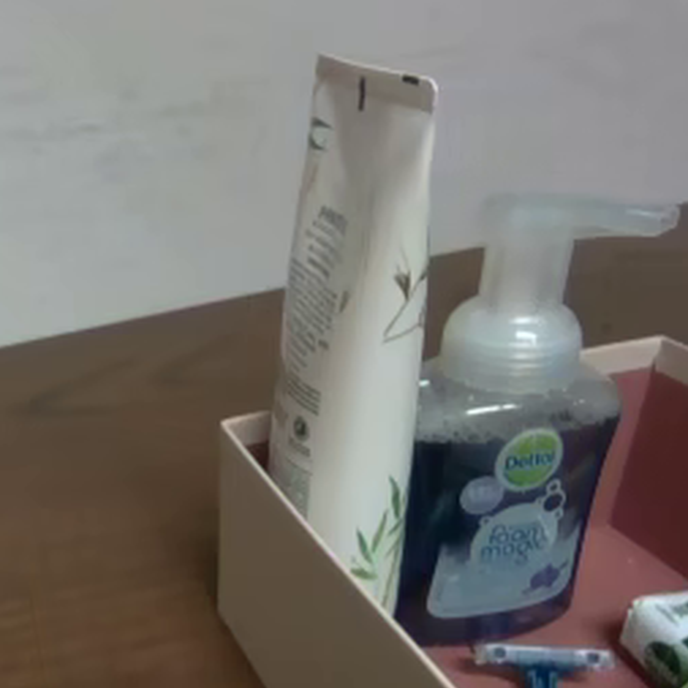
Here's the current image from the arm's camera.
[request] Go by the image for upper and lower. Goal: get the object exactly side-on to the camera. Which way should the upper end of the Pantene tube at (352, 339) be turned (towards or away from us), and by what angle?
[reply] Turn it 16° away from us
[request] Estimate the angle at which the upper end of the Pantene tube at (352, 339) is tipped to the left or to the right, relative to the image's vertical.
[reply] 4° to the right
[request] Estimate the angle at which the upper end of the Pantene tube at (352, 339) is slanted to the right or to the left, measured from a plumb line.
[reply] 1° to the left
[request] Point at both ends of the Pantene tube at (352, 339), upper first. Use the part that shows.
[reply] (371, 54) and (334, 599)
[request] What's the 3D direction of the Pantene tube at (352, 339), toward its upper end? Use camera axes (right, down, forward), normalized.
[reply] x=0.04, y=-0.97, z=-0.26
